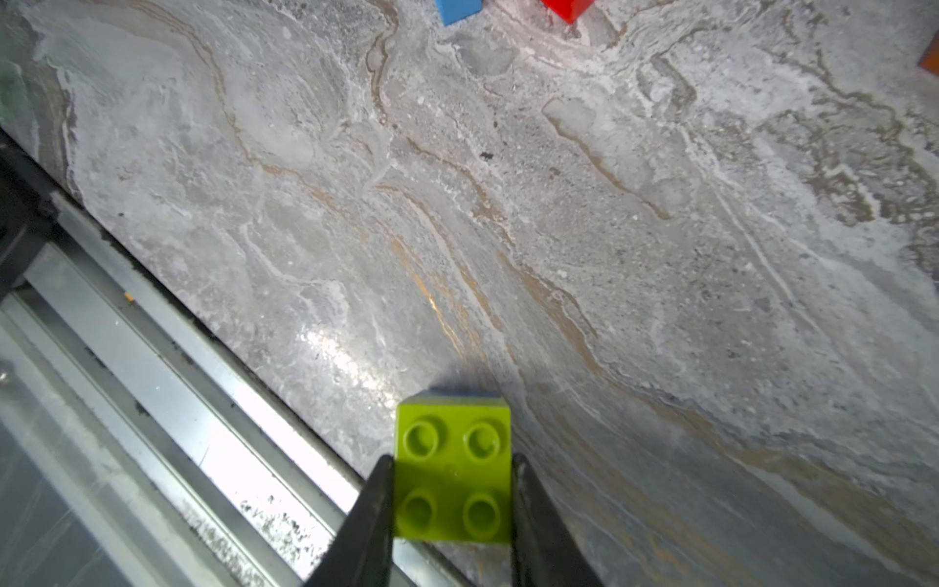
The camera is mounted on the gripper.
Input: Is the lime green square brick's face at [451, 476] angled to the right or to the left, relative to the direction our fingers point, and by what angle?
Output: 4 deg to the left
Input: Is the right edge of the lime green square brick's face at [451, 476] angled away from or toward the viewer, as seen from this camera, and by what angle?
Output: 4 deg toward the viewer
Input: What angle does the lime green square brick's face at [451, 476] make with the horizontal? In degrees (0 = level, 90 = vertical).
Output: 4 deg
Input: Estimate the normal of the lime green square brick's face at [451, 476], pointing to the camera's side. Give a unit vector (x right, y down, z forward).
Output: [-0.01, -0.17, -0.99]
